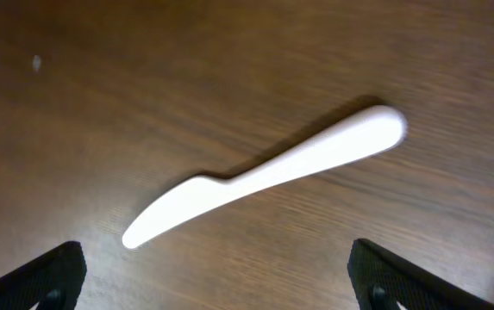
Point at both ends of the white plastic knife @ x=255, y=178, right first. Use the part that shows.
x=404, y=118 and x=118, y=231

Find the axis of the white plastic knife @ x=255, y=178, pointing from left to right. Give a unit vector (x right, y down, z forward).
[0.90, -0.38, -0.21]

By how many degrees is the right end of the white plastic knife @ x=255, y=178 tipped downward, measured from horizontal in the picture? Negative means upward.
-22

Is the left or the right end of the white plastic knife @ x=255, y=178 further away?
The left end

